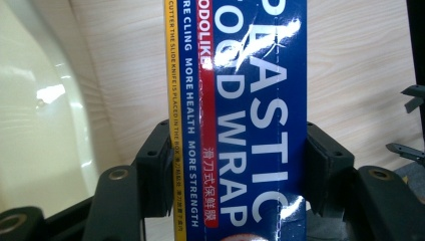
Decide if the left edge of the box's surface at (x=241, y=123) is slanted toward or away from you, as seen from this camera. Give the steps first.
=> Normal (right, down, forward): (0.08, 0.07, -0.99)
Result: Toward me.
